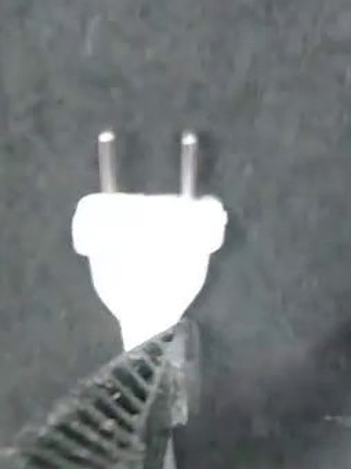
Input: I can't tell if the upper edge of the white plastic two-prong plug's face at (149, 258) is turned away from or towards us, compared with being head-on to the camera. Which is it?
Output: towards
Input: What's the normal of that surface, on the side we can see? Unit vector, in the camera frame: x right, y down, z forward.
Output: (0.01, 0.34, -0.94)
